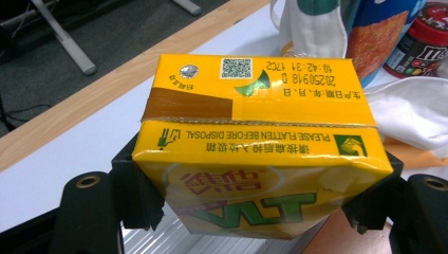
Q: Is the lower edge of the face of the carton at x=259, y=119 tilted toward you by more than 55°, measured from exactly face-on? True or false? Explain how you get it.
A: Normal (right, down, forward): (-0.01, -0.49, -0.87)
Result: false
